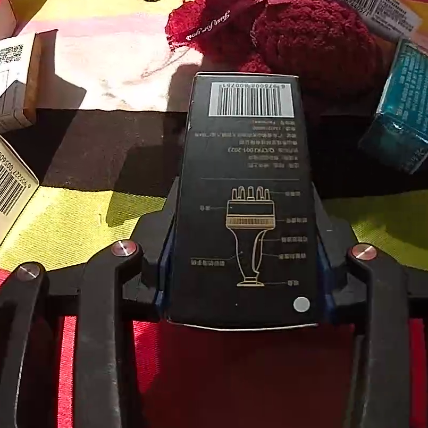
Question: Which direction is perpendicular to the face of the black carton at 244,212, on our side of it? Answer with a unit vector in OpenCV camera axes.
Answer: (-0.07, -0.34, -0.94)

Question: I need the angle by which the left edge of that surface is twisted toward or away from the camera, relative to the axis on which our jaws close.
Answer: 0 degrees.

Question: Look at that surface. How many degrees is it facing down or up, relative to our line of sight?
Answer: Up by 20 degrees.

